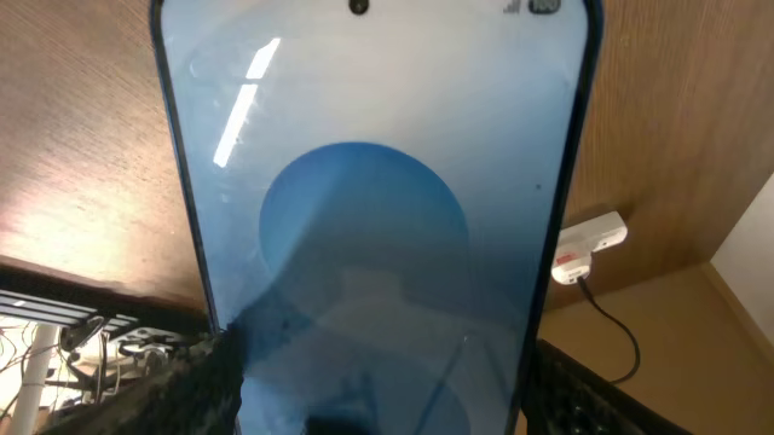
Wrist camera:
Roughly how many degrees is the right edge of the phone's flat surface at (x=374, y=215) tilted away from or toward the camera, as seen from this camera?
7° toward the camera
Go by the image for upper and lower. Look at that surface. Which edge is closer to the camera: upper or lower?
the upper edge
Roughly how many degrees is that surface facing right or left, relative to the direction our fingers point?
5° left
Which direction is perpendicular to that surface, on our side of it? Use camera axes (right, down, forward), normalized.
x=-0.09, y=0.43, z=-0.90
